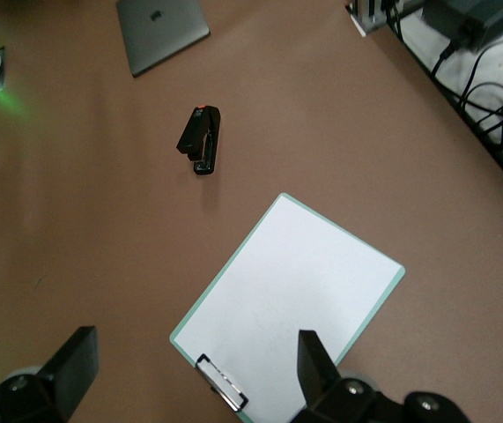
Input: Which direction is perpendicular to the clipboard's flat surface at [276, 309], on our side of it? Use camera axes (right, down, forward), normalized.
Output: [-0.27, -0.36, -0.89]
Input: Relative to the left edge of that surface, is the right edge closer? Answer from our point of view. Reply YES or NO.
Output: YES
